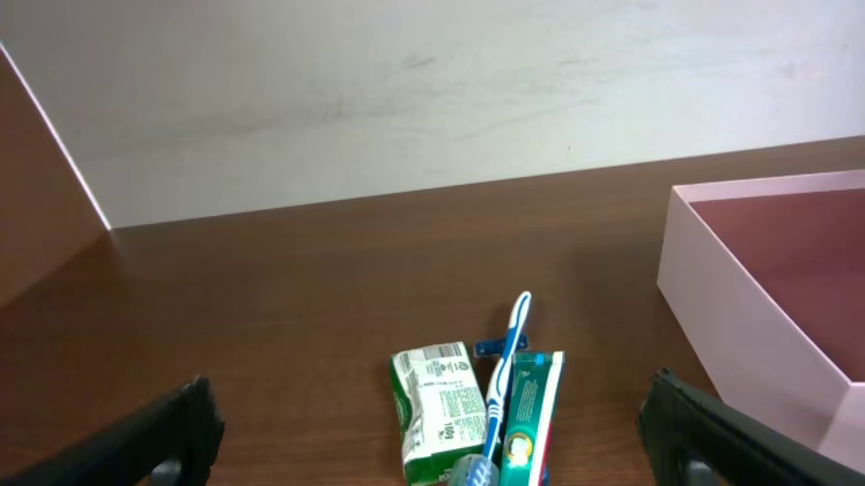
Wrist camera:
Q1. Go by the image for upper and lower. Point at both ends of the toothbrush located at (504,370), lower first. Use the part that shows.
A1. (482,457) and (523,290)

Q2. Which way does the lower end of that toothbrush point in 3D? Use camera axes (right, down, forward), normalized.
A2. [-0.31, 0.49, -0.82]

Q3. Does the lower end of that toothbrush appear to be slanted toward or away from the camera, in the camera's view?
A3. Toward.

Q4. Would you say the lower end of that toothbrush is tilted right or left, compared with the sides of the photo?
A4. Left.

